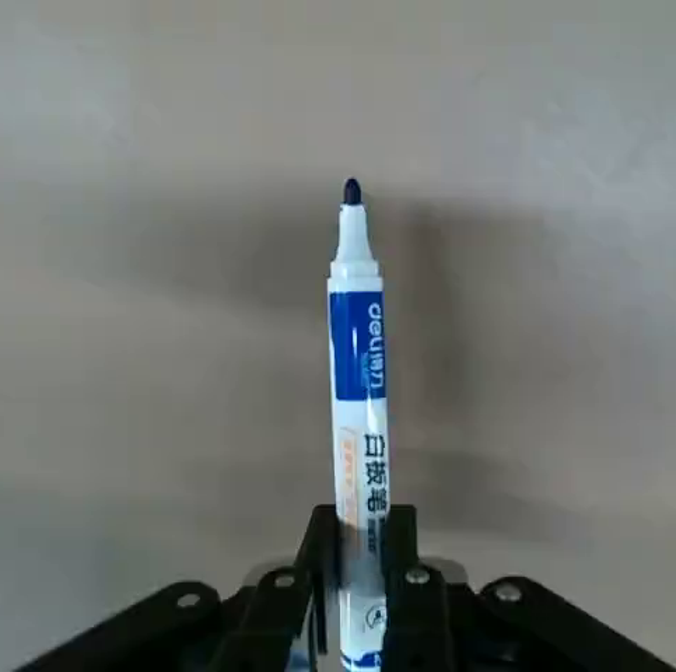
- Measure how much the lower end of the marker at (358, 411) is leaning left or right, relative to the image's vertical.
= right by 2°
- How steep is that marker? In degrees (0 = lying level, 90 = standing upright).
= 10°
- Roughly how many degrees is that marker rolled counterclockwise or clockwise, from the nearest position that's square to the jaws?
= counterclockwise by 1°
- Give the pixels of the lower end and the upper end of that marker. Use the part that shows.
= (365, 671) and (351, 178)
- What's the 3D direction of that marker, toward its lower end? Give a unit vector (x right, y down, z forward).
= (0.03, 1.00, 0.02)
